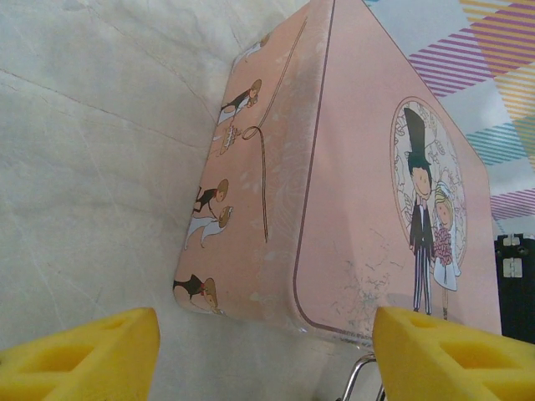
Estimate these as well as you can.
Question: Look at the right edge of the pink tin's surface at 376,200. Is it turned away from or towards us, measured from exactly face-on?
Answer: Away.

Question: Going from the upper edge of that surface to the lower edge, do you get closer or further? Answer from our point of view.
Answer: Closer.

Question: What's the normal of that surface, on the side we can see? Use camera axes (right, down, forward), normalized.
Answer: [0.67, -0.16, -0.73]

